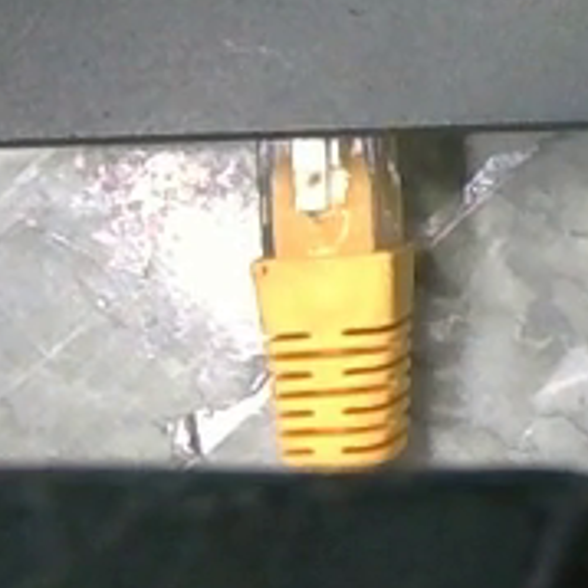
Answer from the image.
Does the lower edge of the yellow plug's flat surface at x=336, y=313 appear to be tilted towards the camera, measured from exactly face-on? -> No
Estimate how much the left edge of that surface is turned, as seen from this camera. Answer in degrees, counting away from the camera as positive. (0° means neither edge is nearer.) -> 8
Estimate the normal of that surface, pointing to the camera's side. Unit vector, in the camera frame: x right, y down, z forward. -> x=-0.17, y=0.13, z=-0.98
